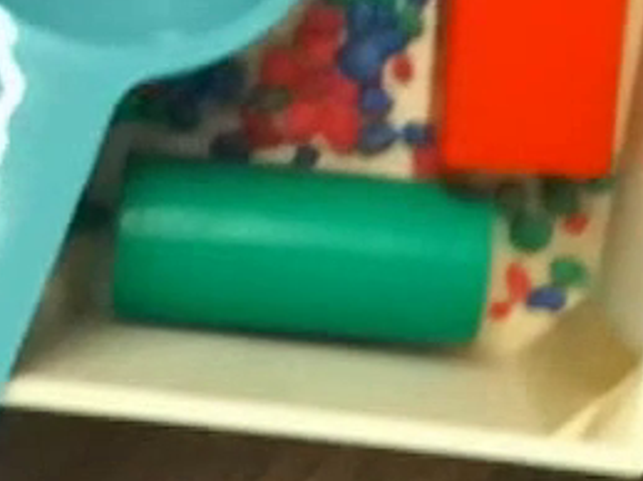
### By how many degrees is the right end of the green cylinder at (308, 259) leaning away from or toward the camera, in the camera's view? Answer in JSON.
{"direction": "away", "degrees": 1}

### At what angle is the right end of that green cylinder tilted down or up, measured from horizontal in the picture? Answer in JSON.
{"direction": "down", "degrees": 6}

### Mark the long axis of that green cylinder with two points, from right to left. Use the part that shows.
(493, 278) and (110, 239)

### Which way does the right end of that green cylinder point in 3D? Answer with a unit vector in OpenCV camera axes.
[1.00, 0.10, 0.02]

